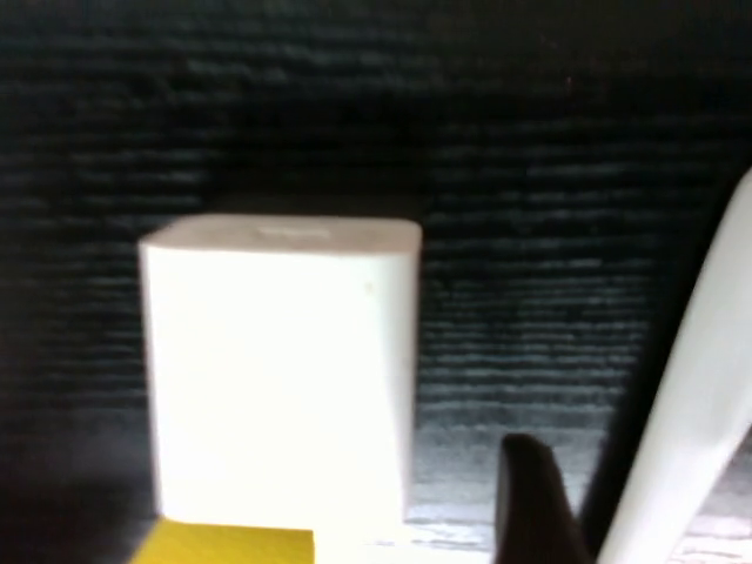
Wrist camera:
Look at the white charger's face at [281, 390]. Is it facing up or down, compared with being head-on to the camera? Down.
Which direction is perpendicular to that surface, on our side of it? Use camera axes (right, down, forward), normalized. [-0.06, 0.25, -0.97]
